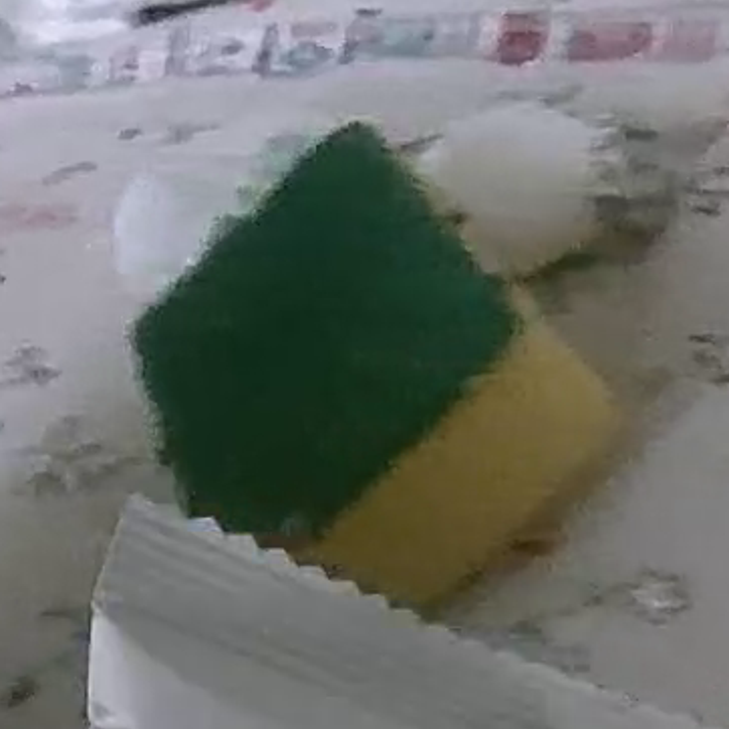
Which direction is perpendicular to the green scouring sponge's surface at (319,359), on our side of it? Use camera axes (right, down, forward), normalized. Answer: x=-0.64, y=-0.53, z=-0.56
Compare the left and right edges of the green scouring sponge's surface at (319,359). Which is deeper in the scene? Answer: the left edge
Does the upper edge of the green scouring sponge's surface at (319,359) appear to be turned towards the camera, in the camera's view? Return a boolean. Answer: false
